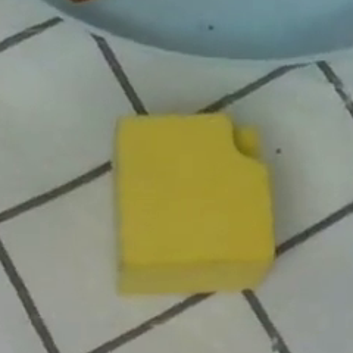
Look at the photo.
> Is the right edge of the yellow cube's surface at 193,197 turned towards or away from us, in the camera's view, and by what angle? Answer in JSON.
{"direction": "away", "degrees": 5}
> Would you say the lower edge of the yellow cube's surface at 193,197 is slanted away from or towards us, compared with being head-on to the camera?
Towards.
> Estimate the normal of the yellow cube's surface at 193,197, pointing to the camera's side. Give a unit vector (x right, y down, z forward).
x=0.07, y=-0.27, z=-0.96
